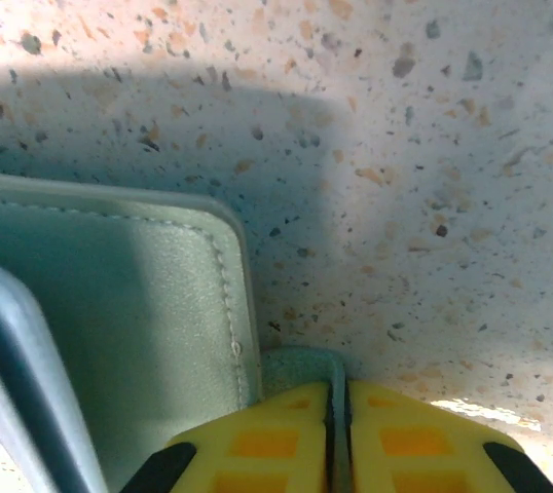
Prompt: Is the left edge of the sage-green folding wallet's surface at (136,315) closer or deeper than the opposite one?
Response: deeper

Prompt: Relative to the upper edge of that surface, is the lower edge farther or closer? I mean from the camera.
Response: farther

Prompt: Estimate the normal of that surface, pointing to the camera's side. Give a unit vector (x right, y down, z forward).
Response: x=-0.24, y=0.41, z=-0.88

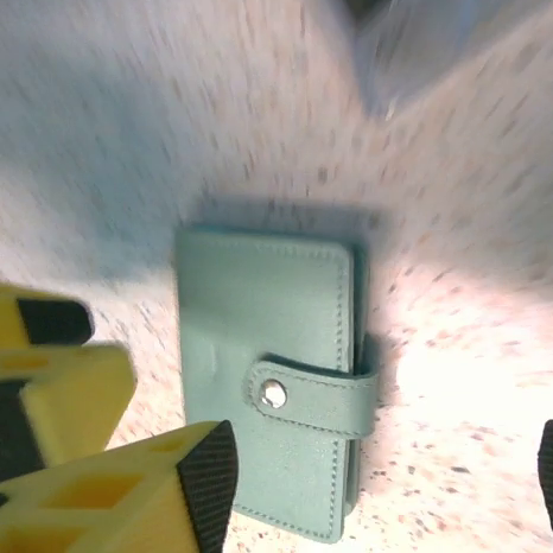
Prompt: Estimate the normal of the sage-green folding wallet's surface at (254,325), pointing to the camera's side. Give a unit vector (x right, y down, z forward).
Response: x=-0.59, y=0.12, z=-0.80

